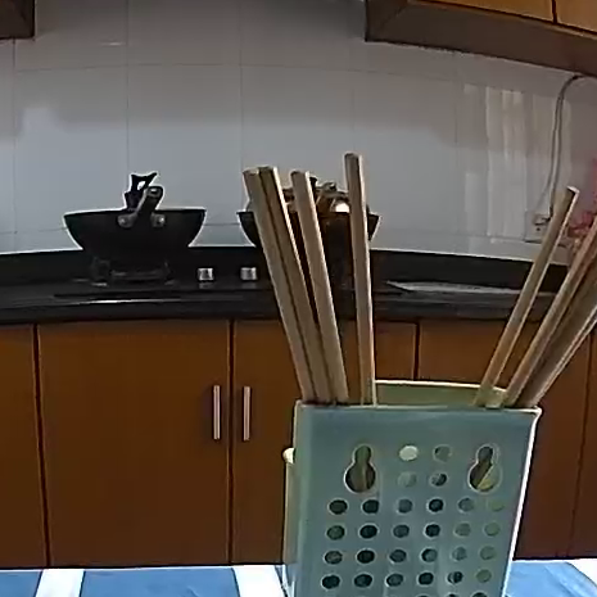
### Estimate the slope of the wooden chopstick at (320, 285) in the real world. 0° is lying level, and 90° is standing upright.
60 degrees

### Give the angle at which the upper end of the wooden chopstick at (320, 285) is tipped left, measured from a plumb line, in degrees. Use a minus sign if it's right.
11

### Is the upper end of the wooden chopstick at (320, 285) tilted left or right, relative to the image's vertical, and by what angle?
10 degrees left

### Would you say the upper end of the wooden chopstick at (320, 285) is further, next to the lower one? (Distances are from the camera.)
No

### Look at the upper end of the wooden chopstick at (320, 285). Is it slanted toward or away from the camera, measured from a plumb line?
Toward the camera

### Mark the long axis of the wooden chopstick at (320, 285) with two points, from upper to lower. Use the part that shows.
(298, 169) and (340, 403)

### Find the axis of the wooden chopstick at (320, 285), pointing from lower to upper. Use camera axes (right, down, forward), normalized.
x=-0.16, y=-0.86, z=-0.49

